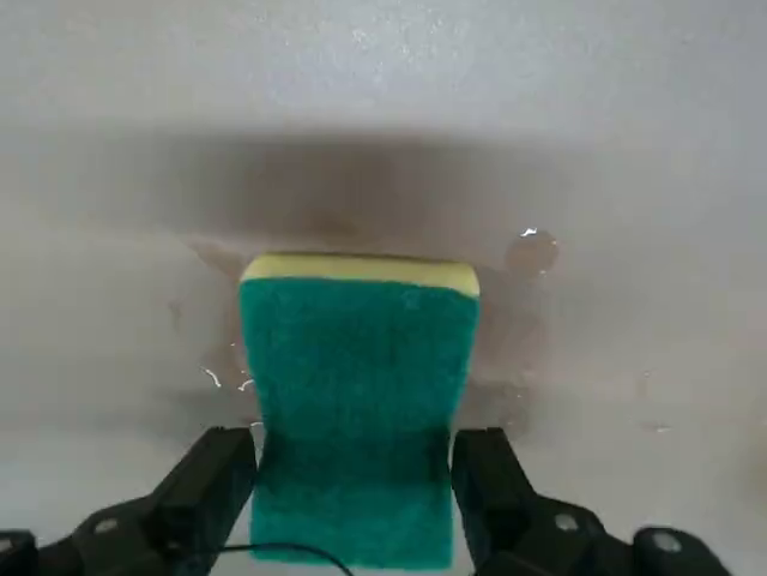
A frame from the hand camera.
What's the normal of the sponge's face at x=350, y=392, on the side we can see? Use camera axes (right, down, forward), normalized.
(-0.04, 0.37, -0.93)
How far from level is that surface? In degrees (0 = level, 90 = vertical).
3 degrees.
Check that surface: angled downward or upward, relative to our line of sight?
Downward.
